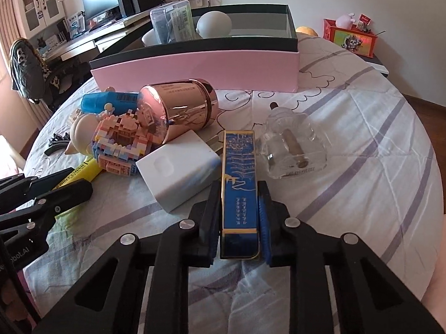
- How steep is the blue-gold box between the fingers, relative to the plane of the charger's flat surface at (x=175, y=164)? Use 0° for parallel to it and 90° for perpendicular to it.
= 5 degrees.
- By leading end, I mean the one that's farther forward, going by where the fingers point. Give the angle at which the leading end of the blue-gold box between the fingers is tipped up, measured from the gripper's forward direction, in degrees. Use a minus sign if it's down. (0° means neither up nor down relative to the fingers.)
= 38
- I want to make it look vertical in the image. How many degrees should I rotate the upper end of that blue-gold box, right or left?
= Turn it left by 1 degree.
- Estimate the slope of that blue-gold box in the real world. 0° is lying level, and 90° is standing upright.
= 6 degrees.
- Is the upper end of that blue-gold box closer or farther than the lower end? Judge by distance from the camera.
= Farther.
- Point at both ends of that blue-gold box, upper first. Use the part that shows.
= (x=240, y=130) and (x=237, y=258)
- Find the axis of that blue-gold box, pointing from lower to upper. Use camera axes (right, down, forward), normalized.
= (0.06, -0.87, 0.48)
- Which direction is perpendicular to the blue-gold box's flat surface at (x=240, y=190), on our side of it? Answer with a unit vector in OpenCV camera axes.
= (-0.02, -0.49, -0.87)
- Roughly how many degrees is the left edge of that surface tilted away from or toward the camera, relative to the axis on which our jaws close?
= Toward the camera by 2 degrees.
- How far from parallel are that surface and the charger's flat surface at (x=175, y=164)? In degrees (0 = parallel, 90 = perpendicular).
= 8 degrees.
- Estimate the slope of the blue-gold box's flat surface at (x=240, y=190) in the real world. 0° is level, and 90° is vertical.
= 9 degrees.
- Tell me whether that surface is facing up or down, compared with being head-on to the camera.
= Up.
